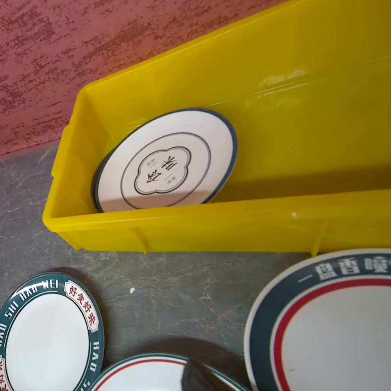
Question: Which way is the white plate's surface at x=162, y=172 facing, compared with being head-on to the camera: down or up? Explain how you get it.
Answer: Normal (right, down, forward): (-0.27, -0.56, -0.79)
Result: Up

